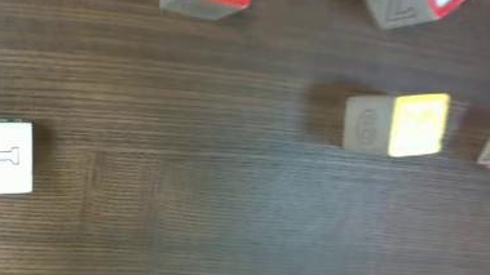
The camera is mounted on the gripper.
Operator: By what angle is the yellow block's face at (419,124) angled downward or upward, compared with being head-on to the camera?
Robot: 12° down.
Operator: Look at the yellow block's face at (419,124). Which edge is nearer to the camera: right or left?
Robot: Left.
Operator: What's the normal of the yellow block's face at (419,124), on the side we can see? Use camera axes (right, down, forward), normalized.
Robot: [0.48, 0.15, -0.86]
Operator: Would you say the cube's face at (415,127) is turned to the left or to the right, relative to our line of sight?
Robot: Right.
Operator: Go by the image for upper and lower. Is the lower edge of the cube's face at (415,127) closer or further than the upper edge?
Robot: Further.
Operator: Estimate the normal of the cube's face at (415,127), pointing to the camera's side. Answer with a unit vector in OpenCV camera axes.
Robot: [0.48, 0.15, -0.86]
